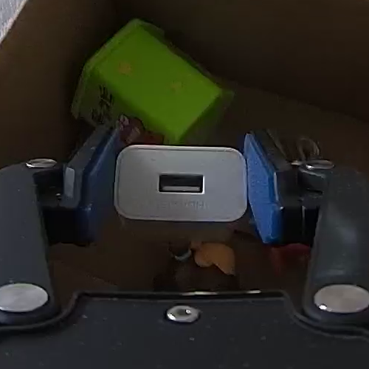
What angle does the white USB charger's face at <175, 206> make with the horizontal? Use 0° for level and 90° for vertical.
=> 16 deg
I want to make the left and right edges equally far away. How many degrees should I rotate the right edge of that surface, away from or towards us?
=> Turn it away from us by 2 deg
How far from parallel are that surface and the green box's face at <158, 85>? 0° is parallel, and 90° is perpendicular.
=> 10 deg
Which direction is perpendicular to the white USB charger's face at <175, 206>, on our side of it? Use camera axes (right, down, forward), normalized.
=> x=-0.01, y=-0.03, z=-1.00
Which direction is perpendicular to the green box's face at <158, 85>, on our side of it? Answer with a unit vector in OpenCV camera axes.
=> x=0.06, y=-0.19, z=-0.98
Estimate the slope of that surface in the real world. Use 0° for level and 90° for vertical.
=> 8 deg
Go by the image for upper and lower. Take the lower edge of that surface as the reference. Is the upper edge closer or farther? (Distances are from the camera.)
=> Farther
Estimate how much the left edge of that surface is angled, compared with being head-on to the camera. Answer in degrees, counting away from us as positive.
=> -1
